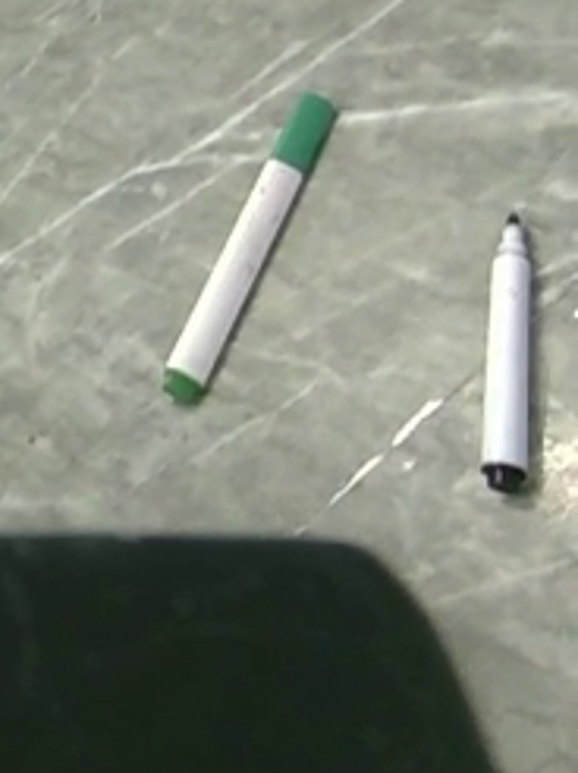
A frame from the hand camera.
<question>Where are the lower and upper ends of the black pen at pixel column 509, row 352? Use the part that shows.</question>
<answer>column 503, row 492 and column 514, row 215</answer>
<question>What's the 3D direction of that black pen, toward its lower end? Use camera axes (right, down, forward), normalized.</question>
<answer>[-0.14, 0.87, -0.48]</answer>
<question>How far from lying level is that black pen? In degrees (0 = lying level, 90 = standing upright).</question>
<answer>2°</answer>
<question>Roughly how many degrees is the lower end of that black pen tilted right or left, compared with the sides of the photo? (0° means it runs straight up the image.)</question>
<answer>left by 2°</answer>
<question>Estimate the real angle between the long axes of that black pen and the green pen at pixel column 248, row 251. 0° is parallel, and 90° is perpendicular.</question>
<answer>17°</answer>
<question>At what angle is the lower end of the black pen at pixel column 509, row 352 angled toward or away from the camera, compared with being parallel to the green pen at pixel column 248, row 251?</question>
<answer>toward by 9°</answer>
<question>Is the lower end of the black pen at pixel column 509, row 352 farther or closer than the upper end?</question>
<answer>closer</answer>
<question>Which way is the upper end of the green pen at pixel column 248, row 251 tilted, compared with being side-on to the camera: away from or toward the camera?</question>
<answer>away</answer>
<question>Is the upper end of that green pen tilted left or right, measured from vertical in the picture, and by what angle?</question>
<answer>right by 25°</answer>
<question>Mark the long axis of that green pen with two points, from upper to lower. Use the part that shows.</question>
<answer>column 321, row 96 and column 177, row 400</answer>
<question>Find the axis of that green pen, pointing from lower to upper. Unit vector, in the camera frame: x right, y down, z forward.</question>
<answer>[0.38, -0.87, 0.30]</answer>
